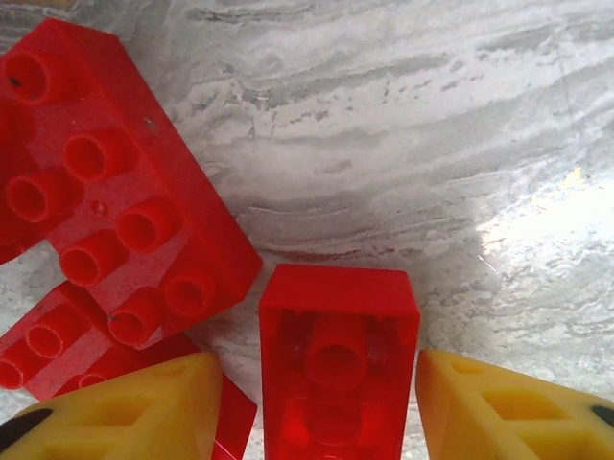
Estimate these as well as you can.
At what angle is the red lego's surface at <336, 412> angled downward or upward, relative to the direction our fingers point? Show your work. Normal (right, down, forward): (-0.18, 0.30, -0.94)
Fingers: (0.02, -0.43, 0.90)
Result: 8° upward.
